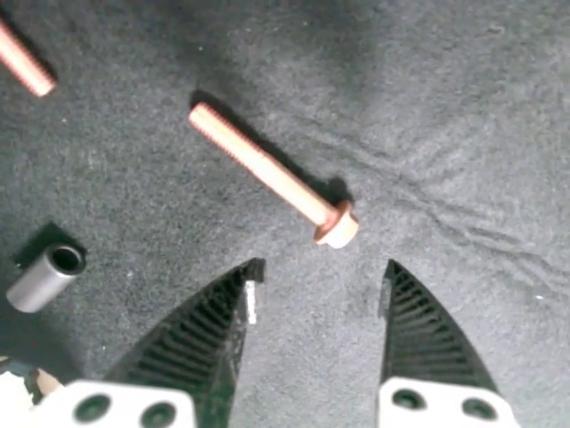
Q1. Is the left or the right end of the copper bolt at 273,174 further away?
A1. The right end.

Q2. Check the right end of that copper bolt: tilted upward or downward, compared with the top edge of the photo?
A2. Downward.

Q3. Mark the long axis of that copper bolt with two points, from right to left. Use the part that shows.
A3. 353,238 and 191,107

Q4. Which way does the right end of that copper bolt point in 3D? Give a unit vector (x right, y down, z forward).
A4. (0.77, 0.60, 0.23)

